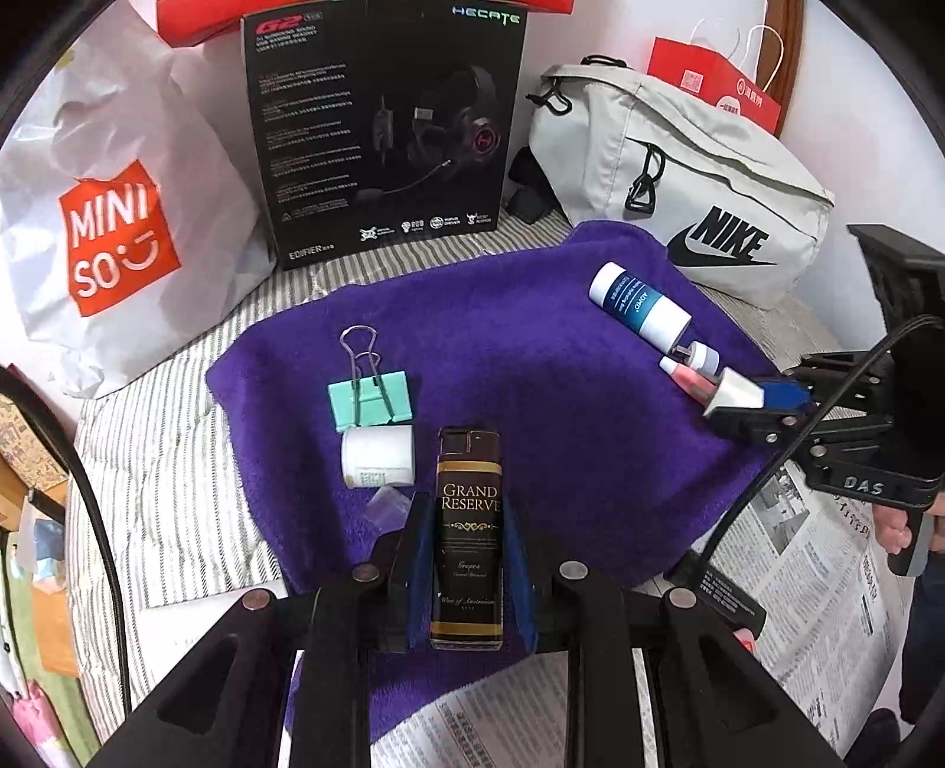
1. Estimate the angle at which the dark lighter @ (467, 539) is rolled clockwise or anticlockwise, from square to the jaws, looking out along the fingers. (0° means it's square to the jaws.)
0°
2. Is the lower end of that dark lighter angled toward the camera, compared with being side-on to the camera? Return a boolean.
true
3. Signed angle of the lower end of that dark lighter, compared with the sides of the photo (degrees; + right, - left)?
0
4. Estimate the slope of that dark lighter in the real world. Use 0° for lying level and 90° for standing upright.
5°
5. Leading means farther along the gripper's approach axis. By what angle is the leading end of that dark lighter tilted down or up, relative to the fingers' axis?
46° up
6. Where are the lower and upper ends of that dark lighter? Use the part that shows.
(468, 650) and (467, 427)
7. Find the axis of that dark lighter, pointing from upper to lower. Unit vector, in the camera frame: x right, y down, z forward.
[0.01, 0.84, -0.54]
